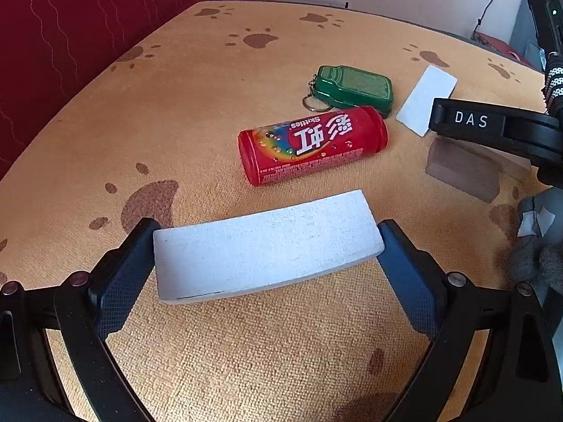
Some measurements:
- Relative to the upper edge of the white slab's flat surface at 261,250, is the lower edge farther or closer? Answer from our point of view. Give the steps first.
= Normal (right, down, forward): (0.06, -0.39, -0.92)
Result: closer
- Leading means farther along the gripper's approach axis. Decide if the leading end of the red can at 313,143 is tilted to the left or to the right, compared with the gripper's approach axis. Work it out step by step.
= Ends: right 385,125; left 241,161
Axis, left to right (right, down, forward): (0.93, -0.28, 0.22)
Fingers: (-0.06, -0.49, 0.87)
Result: to the right
